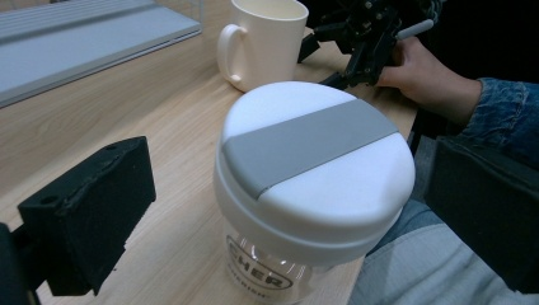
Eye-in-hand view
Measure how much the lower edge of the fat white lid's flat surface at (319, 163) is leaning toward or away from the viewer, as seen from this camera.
toward by 42 degrees
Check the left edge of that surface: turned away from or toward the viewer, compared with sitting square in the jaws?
toward
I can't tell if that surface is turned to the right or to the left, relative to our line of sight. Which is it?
right
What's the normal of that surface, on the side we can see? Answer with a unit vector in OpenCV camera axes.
x=0.17, y=-0.66, z=-0.73
